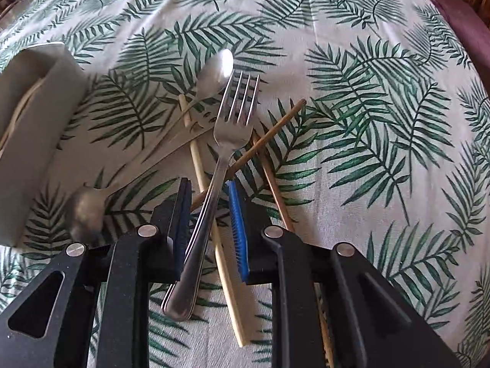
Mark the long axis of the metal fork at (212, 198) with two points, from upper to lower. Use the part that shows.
(247, 72) and (174, 320)
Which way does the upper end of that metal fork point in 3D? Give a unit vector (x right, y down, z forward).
(0.21, -0.92, 0.32)
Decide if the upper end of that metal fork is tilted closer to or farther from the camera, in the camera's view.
farther
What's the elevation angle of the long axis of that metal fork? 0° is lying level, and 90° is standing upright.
2 degrees
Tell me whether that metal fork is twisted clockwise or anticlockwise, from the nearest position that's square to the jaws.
clockwise
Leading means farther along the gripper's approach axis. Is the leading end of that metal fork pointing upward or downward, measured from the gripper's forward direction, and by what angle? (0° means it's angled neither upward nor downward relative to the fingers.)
up by 44 degrees
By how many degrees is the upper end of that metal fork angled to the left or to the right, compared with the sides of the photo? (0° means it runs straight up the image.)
right by 16 degrees
